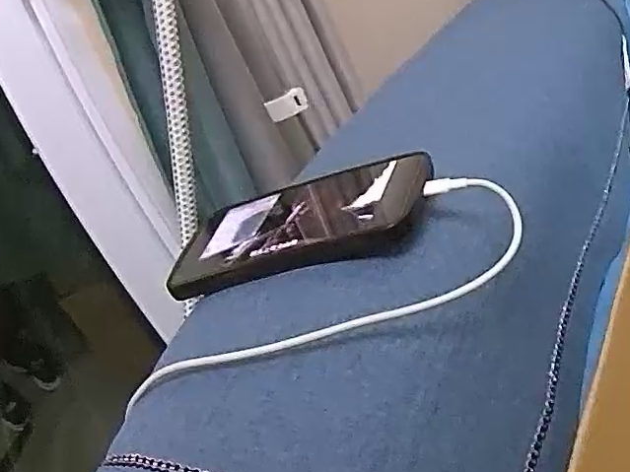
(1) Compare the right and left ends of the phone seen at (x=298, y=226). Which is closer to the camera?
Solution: right
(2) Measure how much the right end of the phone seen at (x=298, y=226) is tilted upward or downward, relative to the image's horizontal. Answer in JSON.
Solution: {"direction": "up", "degrees": 19}
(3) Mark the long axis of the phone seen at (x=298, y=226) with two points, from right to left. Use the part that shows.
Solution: (x=436, y=184) and (x=164, y=275)
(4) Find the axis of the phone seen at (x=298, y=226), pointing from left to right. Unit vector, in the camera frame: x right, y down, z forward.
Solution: (0.88, -0.25, -0.40)
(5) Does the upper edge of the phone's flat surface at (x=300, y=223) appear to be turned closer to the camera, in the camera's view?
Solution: no
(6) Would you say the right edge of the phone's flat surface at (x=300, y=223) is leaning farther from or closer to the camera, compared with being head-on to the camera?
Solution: closer
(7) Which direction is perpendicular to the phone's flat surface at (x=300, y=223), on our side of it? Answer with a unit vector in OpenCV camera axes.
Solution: (-0.43, -0.78, -0.46)
